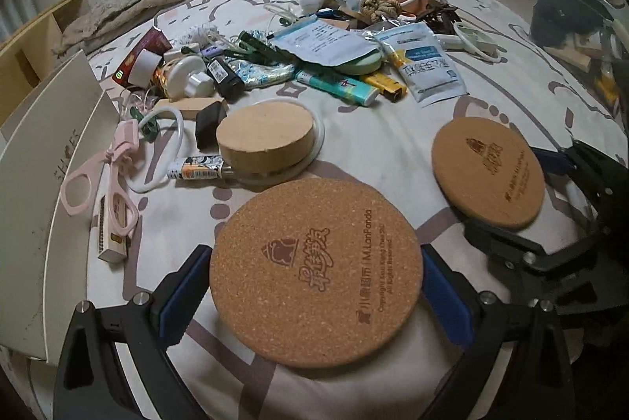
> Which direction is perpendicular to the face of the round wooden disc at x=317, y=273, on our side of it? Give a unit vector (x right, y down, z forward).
(-0.02, -0.52, -0.85)
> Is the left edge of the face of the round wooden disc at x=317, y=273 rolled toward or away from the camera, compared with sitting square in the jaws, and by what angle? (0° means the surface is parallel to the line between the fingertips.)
2° away from the camera
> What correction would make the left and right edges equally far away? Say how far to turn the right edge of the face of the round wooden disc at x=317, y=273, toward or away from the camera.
0°
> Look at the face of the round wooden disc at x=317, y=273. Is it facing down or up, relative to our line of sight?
Up
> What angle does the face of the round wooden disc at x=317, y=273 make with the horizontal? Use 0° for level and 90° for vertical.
8°
